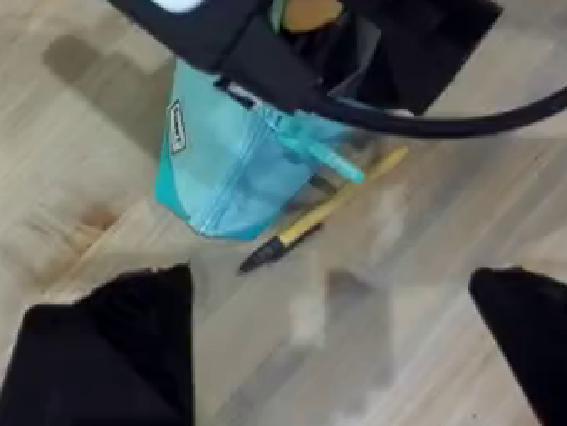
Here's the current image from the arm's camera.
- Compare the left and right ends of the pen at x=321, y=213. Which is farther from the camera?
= right
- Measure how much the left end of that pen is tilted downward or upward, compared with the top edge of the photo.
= down by 37°
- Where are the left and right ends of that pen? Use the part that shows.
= x=240, y=274 and x=406, y=148
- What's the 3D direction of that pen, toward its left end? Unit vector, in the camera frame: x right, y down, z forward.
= x=-0.76, y=0.58, z=-0.29
